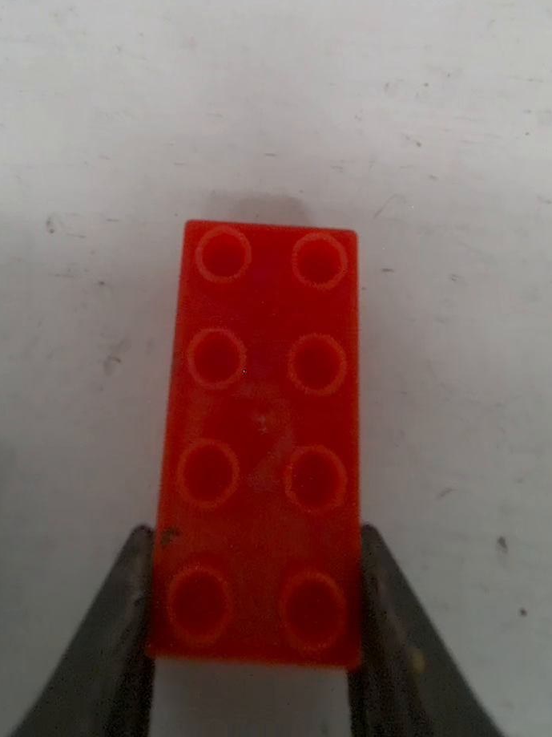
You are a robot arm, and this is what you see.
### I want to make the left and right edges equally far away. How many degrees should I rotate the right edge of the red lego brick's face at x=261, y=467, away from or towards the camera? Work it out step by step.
Normal (right, down, forward): [0.07, -0.10, -0.99]
Result: turn it towards the camera by 3 degrees

